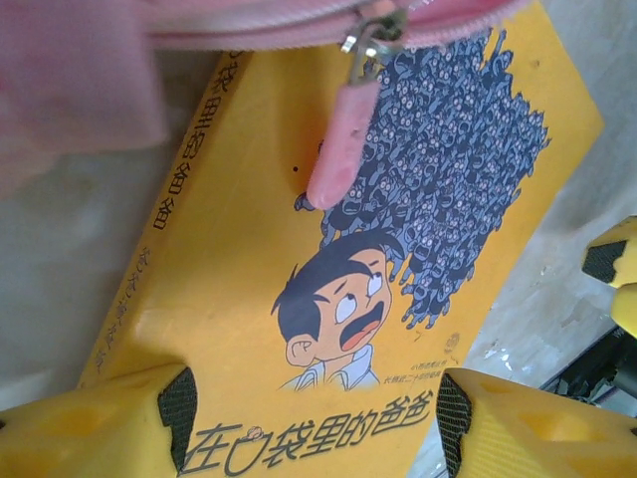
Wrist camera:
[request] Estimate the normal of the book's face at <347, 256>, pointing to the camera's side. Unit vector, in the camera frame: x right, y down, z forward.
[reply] x=0.54, y=0.35, z=-0.77
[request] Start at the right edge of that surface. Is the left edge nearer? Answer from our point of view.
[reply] Yes.
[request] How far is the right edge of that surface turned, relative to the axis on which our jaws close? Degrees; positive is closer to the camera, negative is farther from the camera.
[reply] -32
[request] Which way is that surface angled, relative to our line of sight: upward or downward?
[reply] Down.
